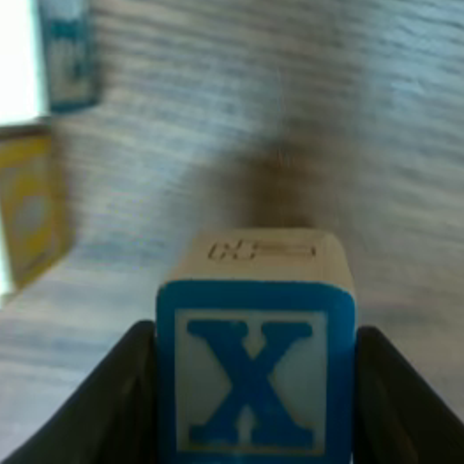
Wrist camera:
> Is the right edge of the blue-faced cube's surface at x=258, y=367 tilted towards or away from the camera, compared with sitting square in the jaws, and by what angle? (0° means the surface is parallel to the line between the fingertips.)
0 degrees
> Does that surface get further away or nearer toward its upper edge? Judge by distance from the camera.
nearer
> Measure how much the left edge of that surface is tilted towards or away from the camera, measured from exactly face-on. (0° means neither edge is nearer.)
away by 1 degree
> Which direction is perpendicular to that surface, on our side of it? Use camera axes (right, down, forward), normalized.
x=-0.07, y=0.15, z=-0.99
